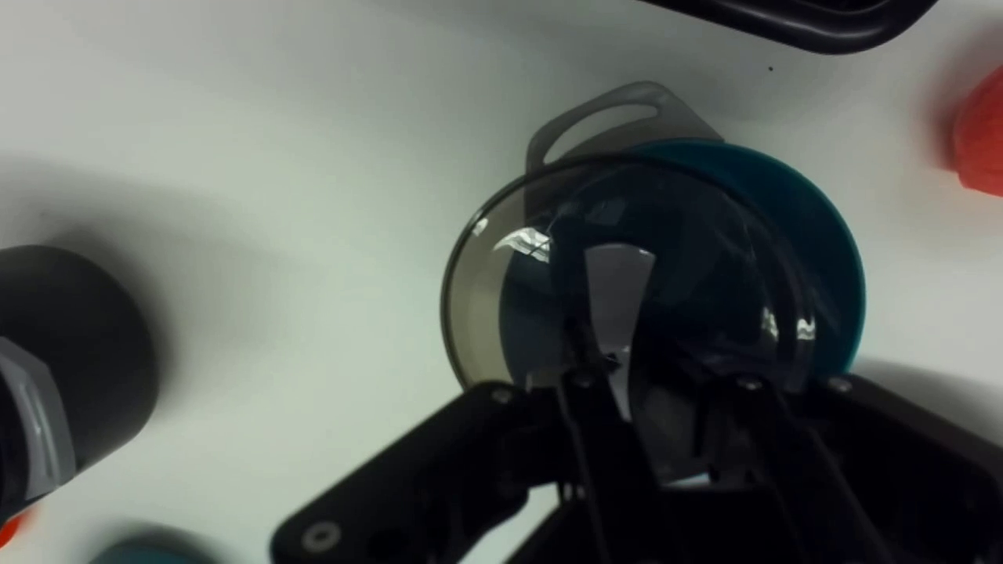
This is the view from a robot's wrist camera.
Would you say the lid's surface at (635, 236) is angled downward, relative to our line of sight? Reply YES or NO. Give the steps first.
Normal (right, down, forward): (-0.16, 0.22, -0.96)
Result: YES
